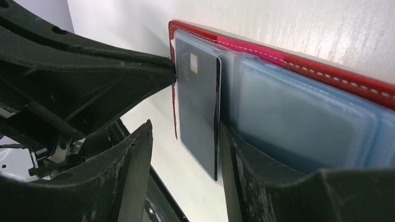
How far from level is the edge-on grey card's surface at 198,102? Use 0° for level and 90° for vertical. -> 4 degrees
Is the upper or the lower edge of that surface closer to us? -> The upper edge
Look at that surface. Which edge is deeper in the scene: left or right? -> The left edge
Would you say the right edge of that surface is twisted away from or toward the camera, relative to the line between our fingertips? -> Toward
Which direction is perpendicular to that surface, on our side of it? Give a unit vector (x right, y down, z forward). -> x=-0.86, y=0.28, z=-0.43
